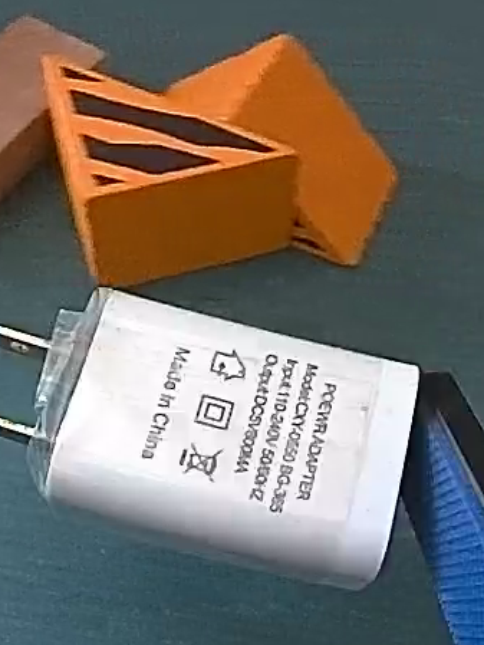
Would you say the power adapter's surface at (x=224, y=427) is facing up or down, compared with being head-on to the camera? Up
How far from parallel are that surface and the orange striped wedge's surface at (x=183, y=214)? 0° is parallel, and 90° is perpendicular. 80°
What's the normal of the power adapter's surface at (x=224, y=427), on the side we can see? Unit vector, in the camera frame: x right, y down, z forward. x=0.06, y=-0.39, z=-0.92
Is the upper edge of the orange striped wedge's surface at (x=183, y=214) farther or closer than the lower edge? Closer
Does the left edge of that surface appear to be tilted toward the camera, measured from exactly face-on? Yes
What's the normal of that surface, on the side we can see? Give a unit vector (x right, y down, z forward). x=0.31, y=0.80, z=-0.51
